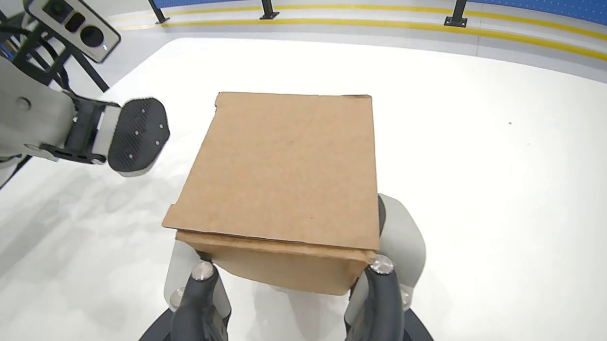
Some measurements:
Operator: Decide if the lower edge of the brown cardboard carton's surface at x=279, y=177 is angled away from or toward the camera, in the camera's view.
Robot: Toward the camera.
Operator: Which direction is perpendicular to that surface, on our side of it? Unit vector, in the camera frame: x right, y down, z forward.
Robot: (-0.02, -0.56, -0.83)
